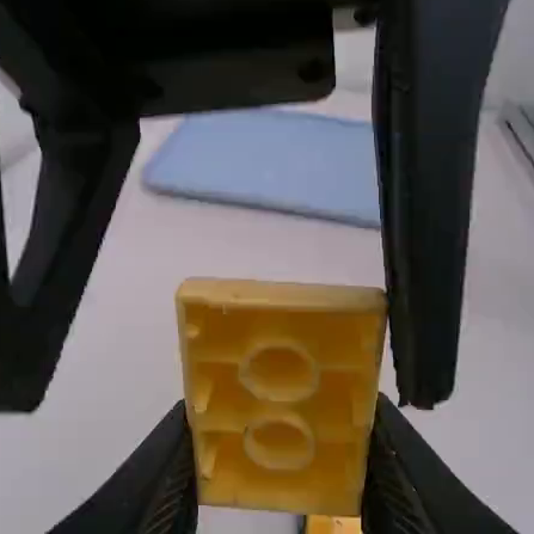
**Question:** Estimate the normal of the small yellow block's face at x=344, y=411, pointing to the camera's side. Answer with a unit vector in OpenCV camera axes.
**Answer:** [-0.08, 0.43, -0.90]

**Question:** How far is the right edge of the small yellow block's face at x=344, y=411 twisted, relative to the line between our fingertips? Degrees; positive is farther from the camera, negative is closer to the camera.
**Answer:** -3

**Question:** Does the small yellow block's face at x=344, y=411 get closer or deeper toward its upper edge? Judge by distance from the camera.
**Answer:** closer

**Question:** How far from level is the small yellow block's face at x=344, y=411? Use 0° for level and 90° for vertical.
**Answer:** 75°

